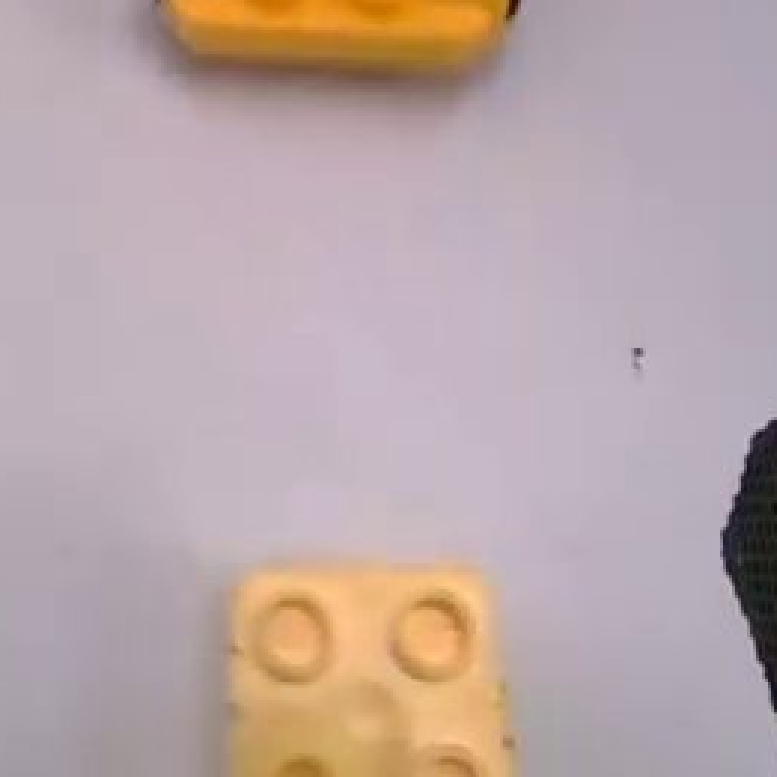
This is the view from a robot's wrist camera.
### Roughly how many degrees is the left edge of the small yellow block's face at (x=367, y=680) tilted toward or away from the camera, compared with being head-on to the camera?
3° toward.

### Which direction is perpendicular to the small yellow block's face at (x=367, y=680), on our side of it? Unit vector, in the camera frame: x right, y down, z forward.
[0.07, -0.25, -0.97]

